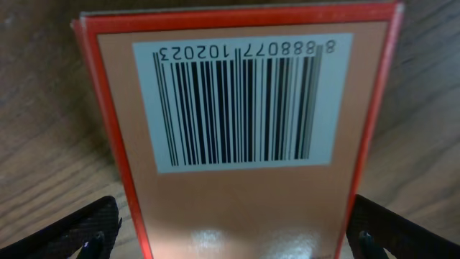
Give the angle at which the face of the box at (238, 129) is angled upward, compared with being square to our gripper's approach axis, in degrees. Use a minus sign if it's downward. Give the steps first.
Normal (right, down, forward): [0.05, 0.42, -0.91]
Fingers: [0.00, -0.42, 0.91]
Result: 0
